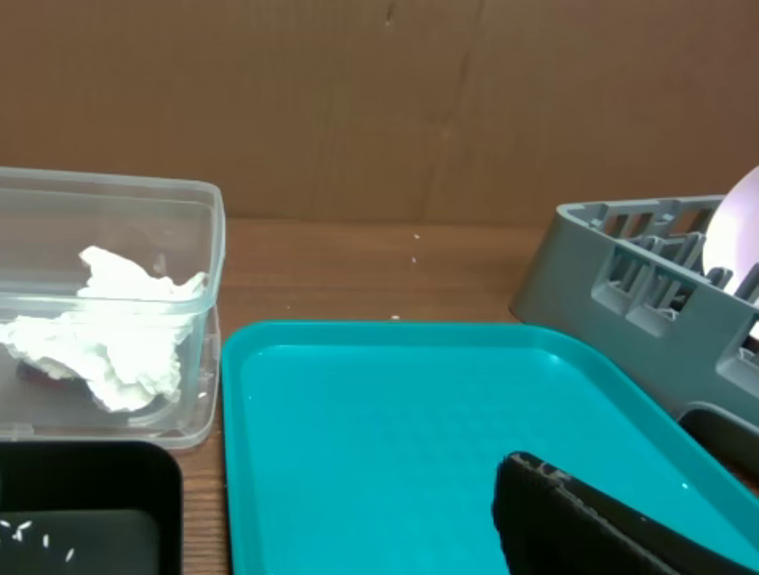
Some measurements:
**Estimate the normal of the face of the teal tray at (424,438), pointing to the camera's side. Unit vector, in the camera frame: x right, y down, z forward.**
(0.21, -0.86, -0.47)

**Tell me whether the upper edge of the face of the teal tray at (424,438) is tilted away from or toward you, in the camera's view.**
Away from me.

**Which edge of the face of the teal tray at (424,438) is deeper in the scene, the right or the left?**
The right edge.

